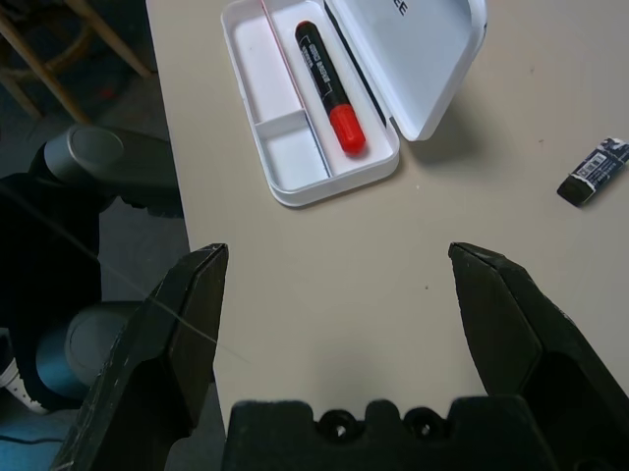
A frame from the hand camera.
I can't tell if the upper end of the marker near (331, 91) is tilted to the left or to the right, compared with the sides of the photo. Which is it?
Left

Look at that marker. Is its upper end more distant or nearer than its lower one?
More distant

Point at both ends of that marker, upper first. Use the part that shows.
(302, 22) and (358, 153)

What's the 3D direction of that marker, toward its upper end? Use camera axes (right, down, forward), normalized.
[-0.28, -0.86, 0.42]

